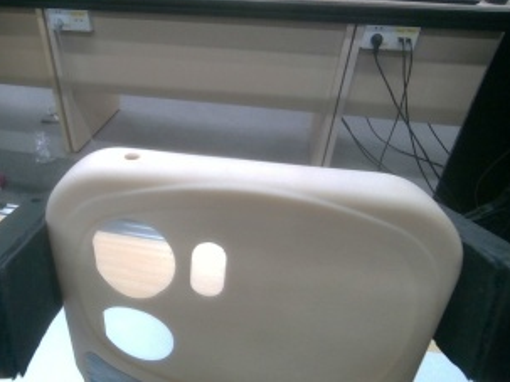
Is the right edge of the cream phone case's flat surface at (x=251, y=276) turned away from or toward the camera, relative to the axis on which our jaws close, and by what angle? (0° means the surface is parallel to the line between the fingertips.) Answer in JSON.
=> {"direction": "toward", "degrees": 11}
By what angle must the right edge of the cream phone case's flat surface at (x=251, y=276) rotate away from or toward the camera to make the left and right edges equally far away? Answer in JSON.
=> {"turn": "away", "degrees": 3}
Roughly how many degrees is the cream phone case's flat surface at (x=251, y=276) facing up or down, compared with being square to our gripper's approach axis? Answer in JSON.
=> {"direction": "down", "degrees": 2}
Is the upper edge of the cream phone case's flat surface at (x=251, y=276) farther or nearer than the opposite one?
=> nearer
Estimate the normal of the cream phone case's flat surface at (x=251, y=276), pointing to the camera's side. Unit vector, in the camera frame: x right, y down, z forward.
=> [-0.03, 0.35, -0.93]
